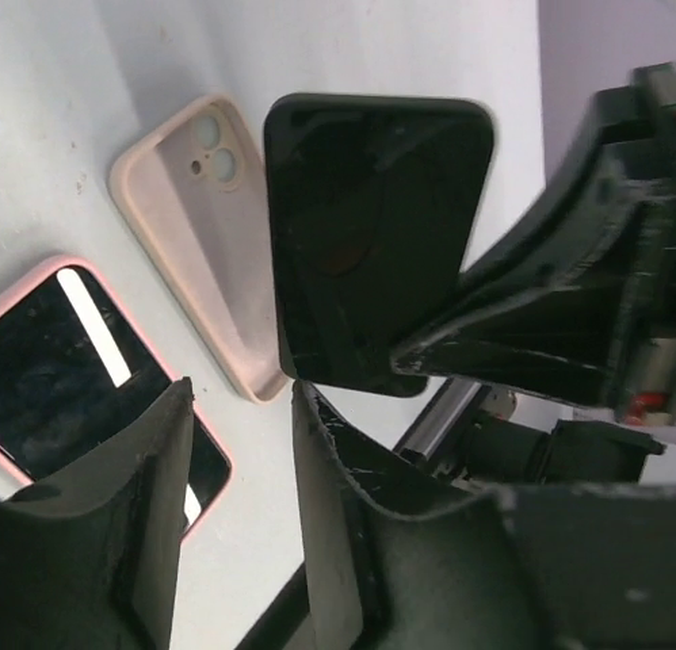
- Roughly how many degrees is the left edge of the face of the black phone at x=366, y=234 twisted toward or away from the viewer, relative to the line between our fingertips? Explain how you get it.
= Normal (right, down, forward): x=-0.09, y=0.74, z=-0.66
Line between the fingertips: x=0.99, y=-0.01, z=0.17
Result: Away by 12 degrees
